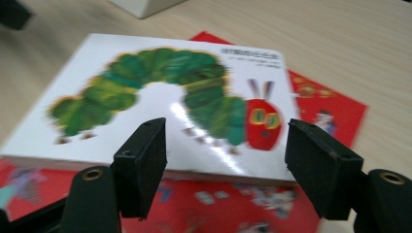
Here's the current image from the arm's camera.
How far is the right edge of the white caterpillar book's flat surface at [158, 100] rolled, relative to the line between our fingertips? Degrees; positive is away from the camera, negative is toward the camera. 3
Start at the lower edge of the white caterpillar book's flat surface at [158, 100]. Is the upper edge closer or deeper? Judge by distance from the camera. Deeper
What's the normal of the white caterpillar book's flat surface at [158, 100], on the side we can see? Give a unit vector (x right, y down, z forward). x=0.06, y=-0.61, z=-0.79
